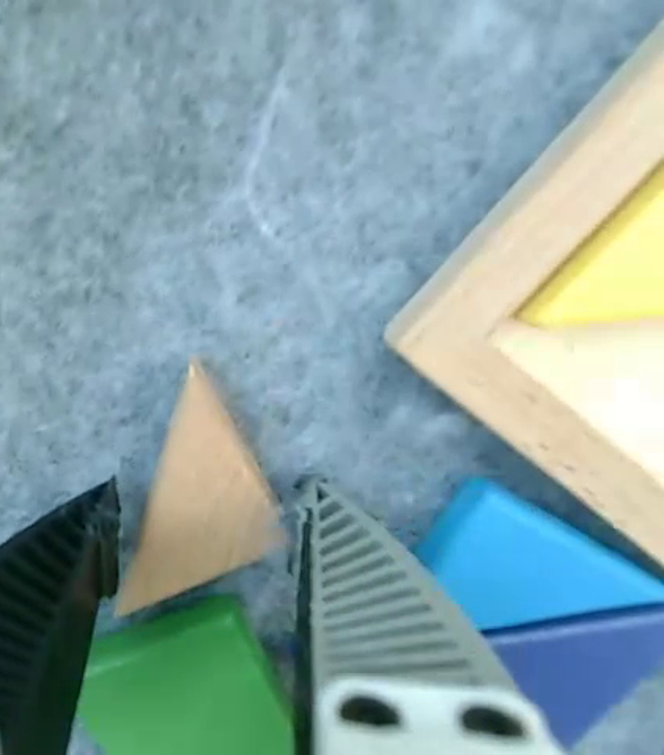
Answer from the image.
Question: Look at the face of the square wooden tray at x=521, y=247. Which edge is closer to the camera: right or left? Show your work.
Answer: Normal (right, down, forward): [0.15, 0.40, -0.90]
Result: the left edge

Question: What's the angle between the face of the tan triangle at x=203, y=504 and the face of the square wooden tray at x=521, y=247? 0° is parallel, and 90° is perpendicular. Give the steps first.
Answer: Normal (right, down, forward): [0.08, 0.28, -0.96]
Other normal: [0.15, 0.40, -0.90]
Result: 9 degrees

